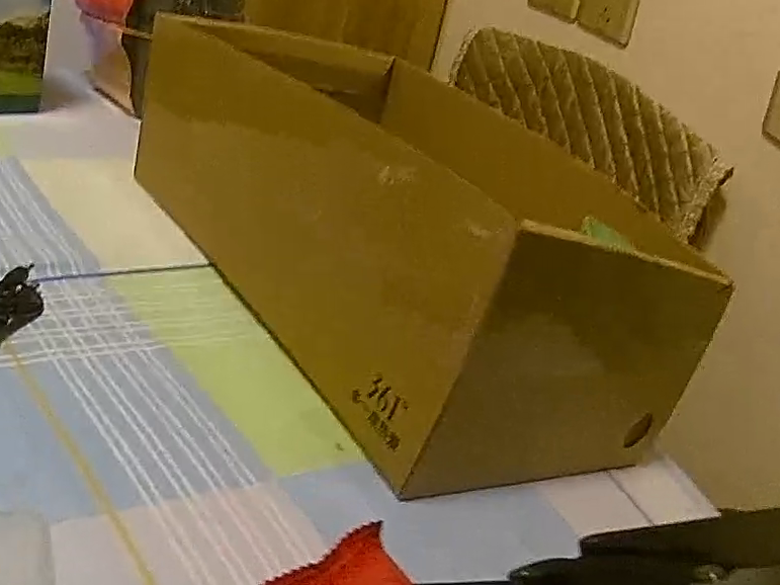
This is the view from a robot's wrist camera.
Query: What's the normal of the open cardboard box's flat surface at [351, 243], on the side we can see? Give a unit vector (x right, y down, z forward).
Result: x=-0.76, y=0.00, z=-0.65
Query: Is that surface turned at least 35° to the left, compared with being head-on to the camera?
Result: Yes
